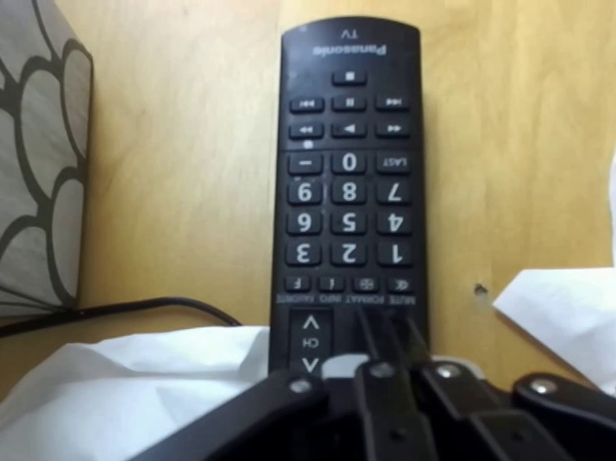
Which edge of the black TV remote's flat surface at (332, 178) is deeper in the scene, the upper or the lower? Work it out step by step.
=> Normal (right, down, forward): x=-0.06, y=-0.34, z=-0.94
Result: The upper edge.
